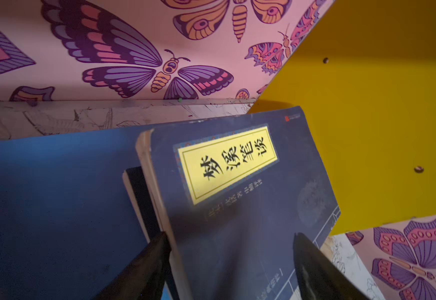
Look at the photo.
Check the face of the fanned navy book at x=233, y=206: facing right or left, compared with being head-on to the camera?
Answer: right
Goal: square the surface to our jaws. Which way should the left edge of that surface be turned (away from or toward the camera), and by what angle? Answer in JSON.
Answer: {"turn": "away", "degrees": 37}
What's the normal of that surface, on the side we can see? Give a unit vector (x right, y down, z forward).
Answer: [0.54, -0.25, -0.80]
